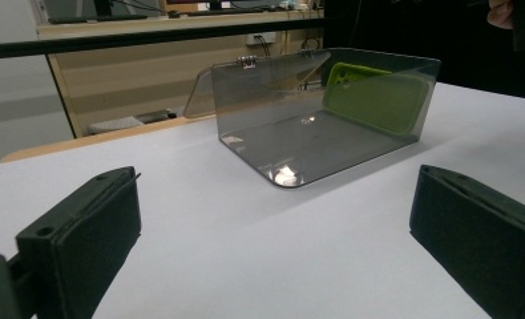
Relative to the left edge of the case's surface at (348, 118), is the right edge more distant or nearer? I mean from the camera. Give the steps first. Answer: Normal (right, down, forward): [0.53, 0.40, -0.75]
Result: More distant
